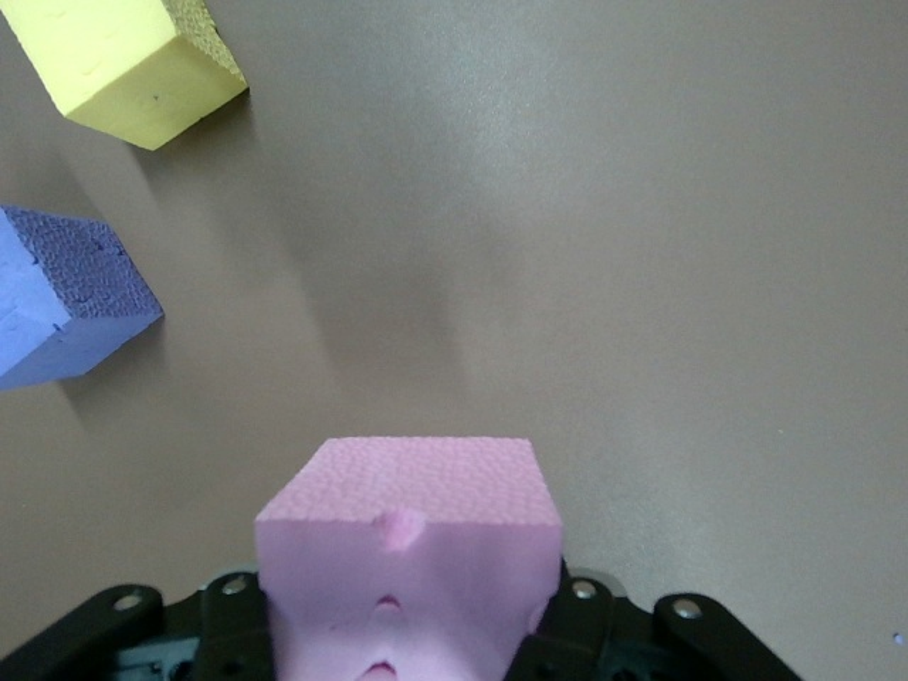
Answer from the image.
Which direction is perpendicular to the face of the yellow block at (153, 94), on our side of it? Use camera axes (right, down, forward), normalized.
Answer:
[0.49, 0.87, 0.02]
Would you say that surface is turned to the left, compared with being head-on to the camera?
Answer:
No.
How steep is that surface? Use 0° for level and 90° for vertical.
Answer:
89 degrees.
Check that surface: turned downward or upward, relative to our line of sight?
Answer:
Down.
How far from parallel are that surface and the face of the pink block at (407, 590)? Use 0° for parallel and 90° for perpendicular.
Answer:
90 degrees.
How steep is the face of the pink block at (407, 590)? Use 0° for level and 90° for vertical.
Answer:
8 degrees.
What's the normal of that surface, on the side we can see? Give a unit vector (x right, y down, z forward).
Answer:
[0.01, 0.02, -1.00]
